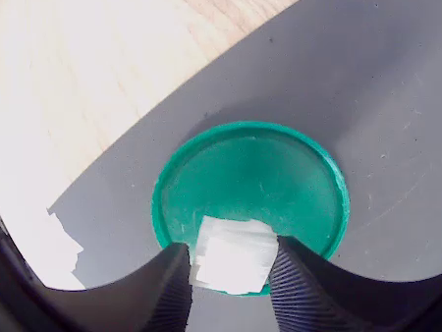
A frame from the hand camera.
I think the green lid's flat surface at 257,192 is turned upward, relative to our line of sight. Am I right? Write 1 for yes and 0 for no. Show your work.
Normal (right, down, forward): (-0.10, 0.12, -0.99)
Result: 0
